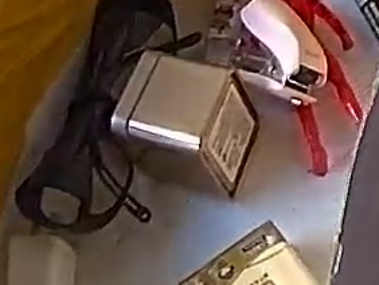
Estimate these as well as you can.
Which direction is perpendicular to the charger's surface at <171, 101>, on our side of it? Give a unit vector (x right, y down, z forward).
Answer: [-0.35, -0.52, -0.78]
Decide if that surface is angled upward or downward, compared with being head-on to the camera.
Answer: up
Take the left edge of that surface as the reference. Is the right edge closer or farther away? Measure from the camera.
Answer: closer
